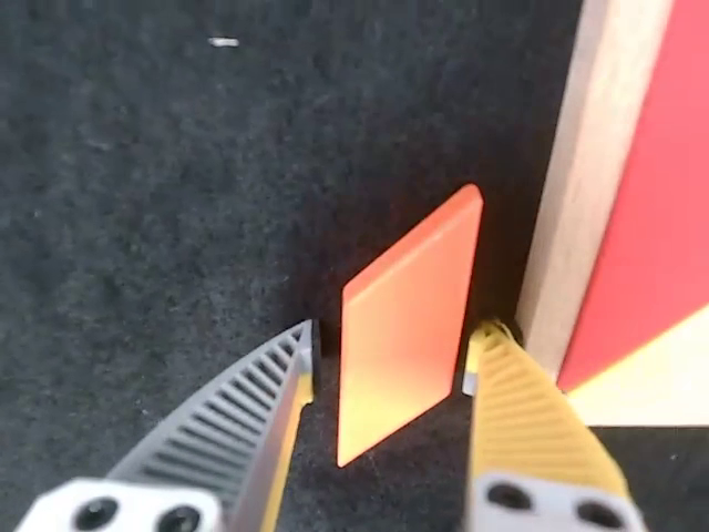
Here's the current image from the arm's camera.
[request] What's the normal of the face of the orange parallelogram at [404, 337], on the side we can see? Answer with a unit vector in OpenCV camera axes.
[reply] [0.08, 0.49, -0.87]
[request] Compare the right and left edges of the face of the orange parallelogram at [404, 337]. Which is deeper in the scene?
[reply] Right.
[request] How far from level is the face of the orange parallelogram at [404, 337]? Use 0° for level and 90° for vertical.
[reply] 3 degrees.
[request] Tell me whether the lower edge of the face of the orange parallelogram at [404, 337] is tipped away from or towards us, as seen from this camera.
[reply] Away.
